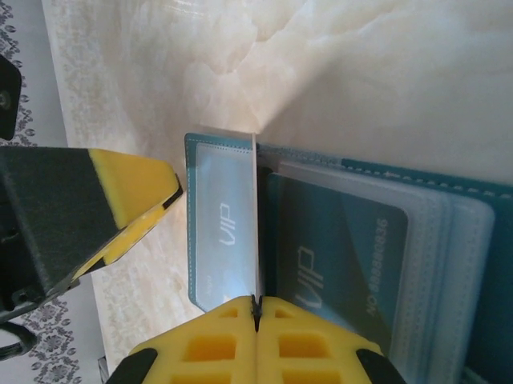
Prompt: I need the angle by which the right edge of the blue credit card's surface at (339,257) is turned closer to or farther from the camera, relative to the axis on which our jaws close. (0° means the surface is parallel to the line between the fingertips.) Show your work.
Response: Normal (right, down, forward): (-0.80, 0.13, -0.58)
Line between the fingertips: (1.00, 0.00, 0.00)
Result: 54° closer.

